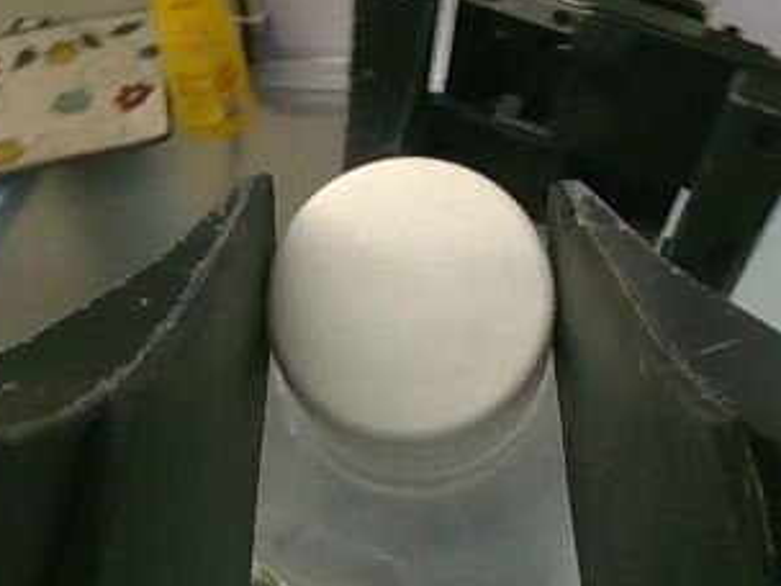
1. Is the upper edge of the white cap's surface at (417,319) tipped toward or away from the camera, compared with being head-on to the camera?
Away from the camera
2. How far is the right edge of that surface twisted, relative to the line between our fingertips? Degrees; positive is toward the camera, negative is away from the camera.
-5
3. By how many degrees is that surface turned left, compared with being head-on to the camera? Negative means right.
-4
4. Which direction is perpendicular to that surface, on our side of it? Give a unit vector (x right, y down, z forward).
(0.05, -0.37, -0.93)
